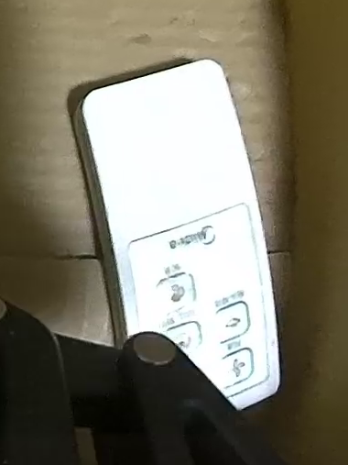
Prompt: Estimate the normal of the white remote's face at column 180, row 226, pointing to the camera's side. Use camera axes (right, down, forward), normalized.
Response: (0.35, 0.02, -0.94)

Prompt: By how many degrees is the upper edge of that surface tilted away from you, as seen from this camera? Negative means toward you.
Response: 0

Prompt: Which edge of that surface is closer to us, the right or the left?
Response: The left edge.

